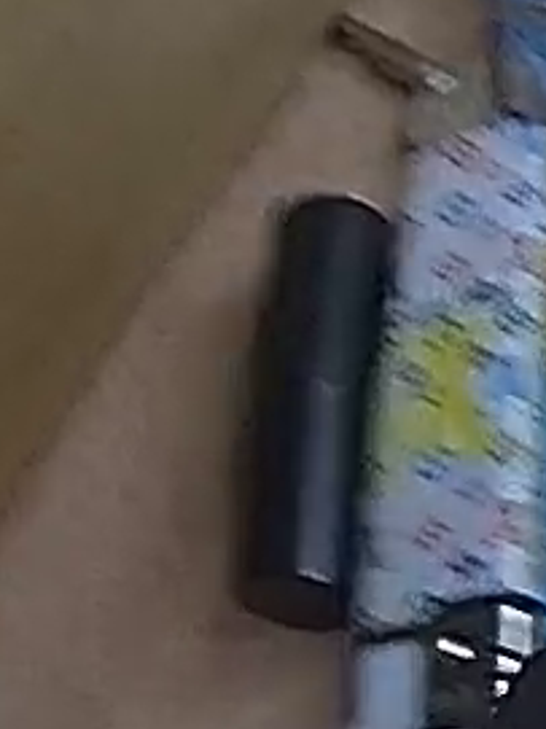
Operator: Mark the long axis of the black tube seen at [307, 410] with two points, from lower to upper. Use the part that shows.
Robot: [280, 626] and [342, 194]
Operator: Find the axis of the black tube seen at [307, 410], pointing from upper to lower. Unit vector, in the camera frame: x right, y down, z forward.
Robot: (-0.17, 0.89, -0.43)
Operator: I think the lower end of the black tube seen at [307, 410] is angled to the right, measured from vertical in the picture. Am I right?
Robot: No.
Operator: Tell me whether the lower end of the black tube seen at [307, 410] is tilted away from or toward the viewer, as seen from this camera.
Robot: Toward the viewer.
